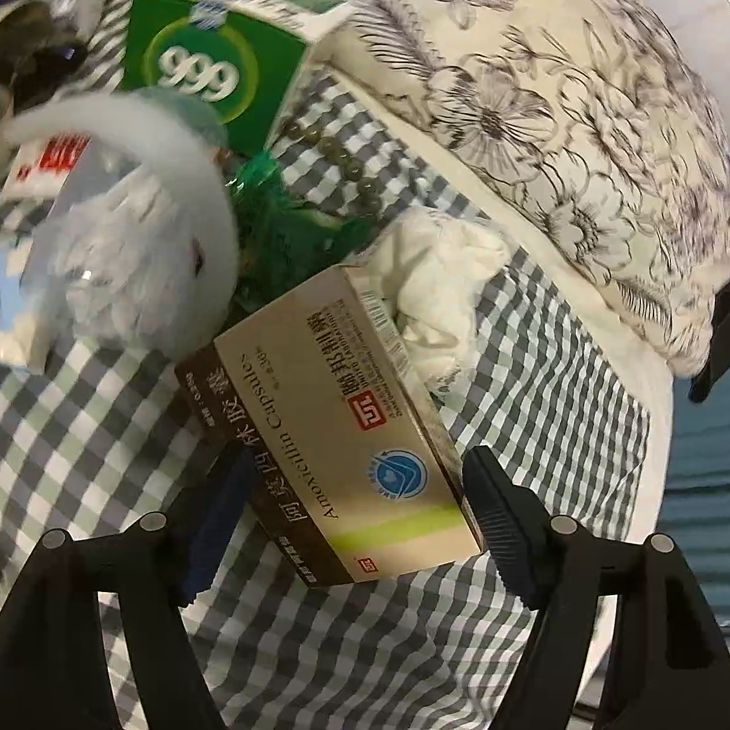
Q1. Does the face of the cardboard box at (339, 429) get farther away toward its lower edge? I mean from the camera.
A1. Yep

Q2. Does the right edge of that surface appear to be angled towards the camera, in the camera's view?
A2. Yep

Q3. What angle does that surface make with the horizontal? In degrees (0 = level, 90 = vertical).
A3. 49°

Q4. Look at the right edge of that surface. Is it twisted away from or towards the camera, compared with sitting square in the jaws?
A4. Towards

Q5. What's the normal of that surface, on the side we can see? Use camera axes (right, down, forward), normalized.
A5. (-0.23, 0.27, -0.93)

